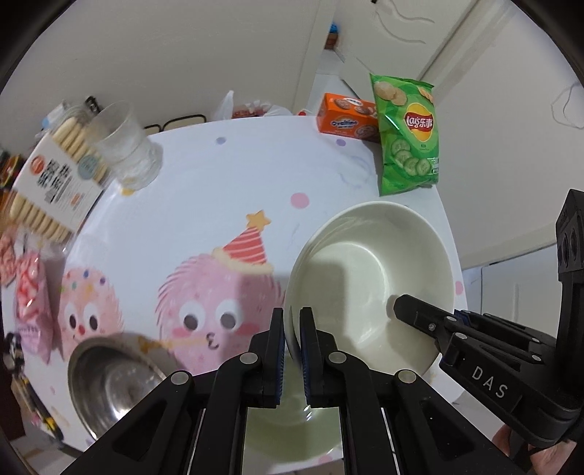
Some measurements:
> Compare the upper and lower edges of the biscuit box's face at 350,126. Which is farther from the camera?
The lower edge.
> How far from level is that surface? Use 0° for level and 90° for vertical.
90°.
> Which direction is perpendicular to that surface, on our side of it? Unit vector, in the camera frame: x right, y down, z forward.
x=0.00, y=0.95, z=-0.30
